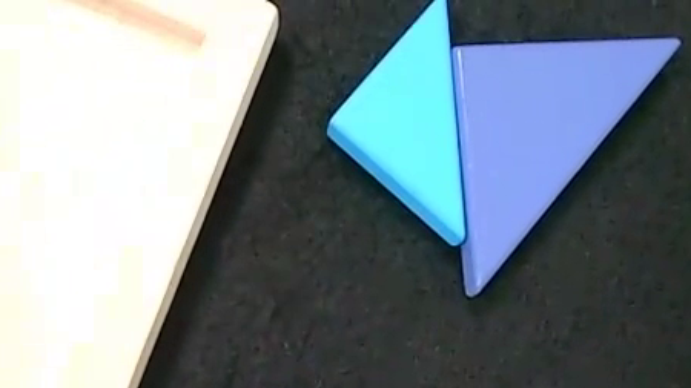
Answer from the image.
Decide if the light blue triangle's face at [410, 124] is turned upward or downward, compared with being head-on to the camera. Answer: upward
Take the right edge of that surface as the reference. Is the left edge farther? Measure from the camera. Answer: no
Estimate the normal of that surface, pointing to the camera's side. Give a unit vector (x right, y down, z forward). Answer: x=0.08, y=-0.25, z=-0.97
